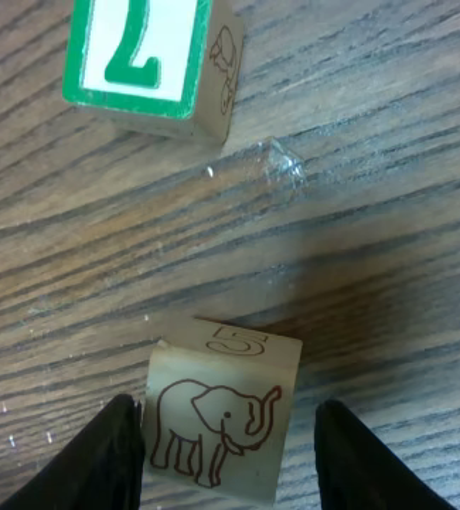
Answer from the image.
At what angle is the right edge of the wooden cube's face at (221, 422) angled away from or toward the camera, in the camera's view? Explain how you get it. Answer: Normal (right, down, forward): x=-0.12, y=-0.09, z=-0.99
Result: 8 degrees toward
